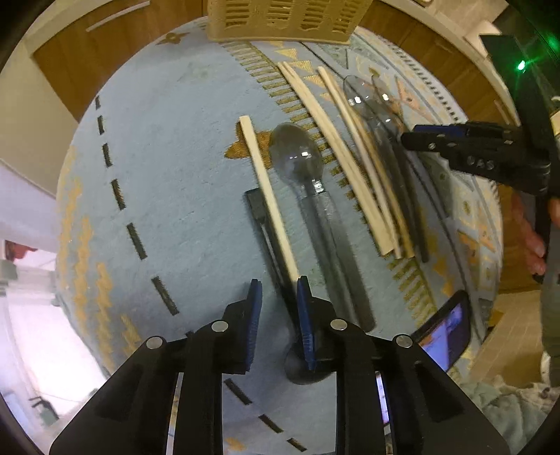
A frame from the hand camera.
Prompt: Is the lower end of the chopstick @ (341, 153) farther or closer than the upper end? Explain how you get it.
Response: Ends: lower (388, 253); upper (280, 62)
Axis, upper to lower (right, down, forward): [0.41, 0.91, -0.10]
Result: Closer.

